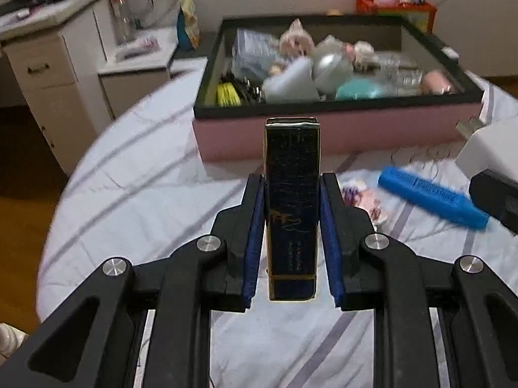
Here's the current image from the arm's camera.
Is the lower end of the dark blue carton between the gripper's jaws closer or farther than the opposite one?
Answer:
Farther
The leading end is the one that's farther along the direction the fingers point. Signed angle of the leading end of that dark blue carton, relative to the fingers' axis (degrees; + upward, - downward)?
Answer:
75
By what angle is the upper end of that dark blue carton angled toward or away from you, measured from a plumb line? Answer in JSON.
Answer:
{"direction": "away", "degrees": 34}
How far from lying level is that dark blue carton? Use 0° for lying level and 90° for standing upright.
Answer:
56°
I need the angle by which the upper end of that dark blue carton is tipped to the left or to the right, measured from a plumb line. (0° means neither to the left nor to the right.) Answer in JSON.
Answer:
{"direction": "right", "degrees": 1}
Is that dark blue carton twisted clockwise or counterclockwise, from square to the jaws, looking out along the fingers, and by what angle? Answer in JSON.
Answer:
{"direction": "none", "degrees": 0}
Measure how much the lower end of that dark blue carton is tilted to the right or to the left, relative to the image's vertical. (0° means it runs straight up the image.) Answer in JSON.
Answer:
{"direction": "none", "degrees": 0}
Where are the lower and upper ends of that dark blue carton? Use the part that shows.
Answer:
column 291, row 301 and column 292, row 117
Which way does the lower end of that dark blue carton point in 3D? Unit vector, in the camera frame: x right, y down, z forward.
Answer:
(0.01, 0.96, 0.29)
